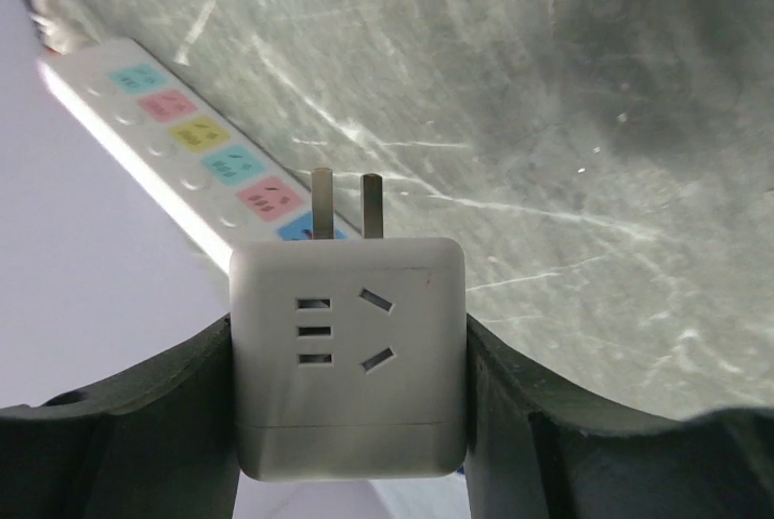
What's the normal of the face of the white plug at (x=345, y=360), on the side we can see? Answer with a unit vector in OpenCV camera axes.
(0.00, -0.03, -1.00)

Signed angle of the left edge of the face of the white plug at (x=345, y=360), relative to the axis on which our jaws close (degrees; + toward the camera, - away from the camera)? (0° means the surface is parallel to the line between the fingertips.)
-1

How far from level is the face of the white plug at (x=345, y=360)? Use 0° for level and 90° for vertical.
58 deg

